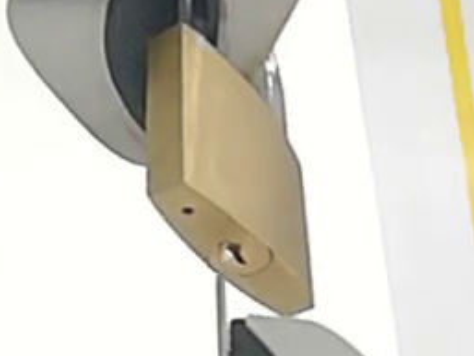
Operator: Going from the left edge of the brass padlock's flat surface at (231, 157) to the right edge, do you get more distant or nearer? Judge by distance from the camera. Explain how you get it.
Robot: Normal (right, down, forward): x=0.80, y=-0.30, z=-0.53
Result: More distant
